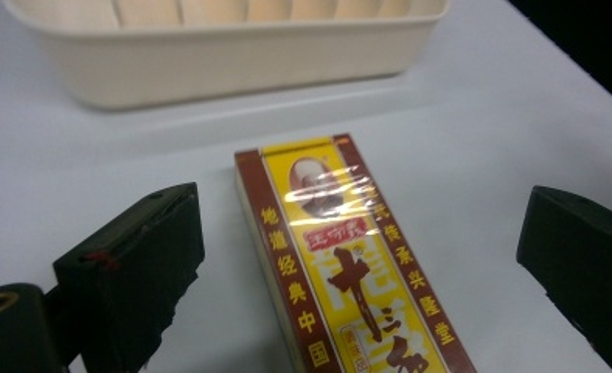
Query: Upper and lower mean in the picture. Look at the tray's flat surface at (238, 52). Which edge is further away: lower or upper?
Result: lower
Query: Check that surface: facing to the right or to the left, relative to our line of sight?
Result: right
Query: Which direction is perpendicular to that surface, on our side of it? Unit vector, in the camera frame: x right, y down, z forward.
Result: x=0.35, y=0.88, z=-0.32
